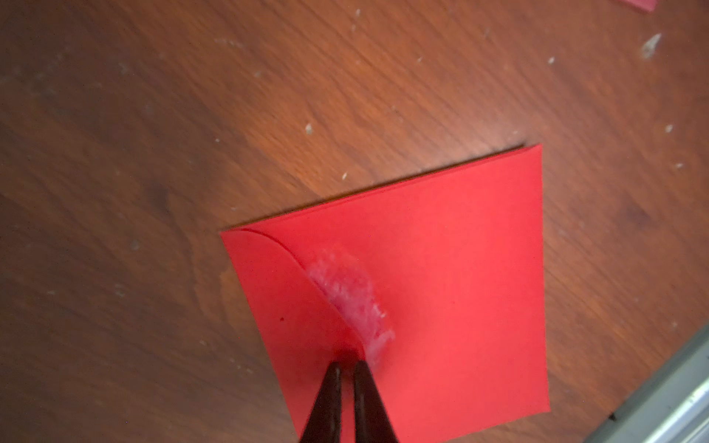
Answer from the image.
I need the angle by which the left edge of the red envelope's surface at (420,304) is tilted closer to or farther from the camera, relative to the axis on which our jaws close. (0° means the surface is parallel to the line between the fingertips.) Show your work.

Normal (right, down, forward): [0.11, 0.19, -0.98]
Line between the fingertips: [1.00, 0.00, 0.02]
Result: 5° closer

